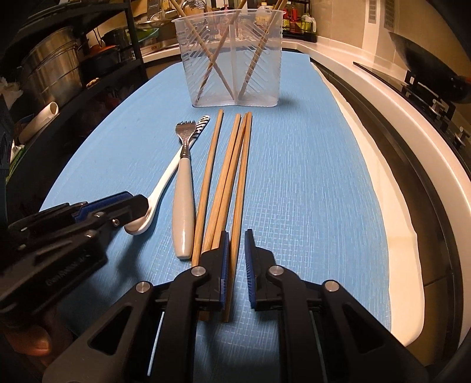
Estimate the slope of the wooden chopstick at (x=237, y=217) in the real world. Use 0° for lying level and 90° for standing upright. 0 deg
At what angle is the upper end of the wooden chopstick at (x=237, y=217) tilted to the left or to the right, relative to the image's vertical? 7 deg right
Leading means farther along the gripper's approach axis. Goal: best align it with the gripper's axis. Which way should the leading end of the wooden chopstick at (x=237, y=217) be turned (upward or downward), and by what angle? Turn it 39 deg down
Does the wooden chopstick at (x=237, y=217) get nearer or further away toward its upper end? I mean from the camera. Further away
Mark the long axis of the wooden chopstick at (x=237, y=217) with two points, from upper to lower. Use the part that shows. (x=249, y=112) and (x=225, y=322)
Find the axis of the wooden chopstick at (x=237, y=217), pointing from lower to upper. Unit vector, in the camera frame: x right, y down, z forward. x=0.11, y=-0.79, z=0.60
